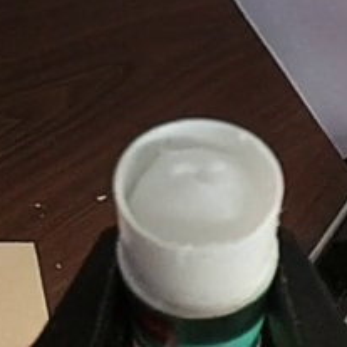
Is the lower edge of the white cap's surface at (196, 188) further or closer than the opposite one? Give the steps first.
Normal (right, down, forward): [-0.07, -0.52, -0.85]
Result: closer
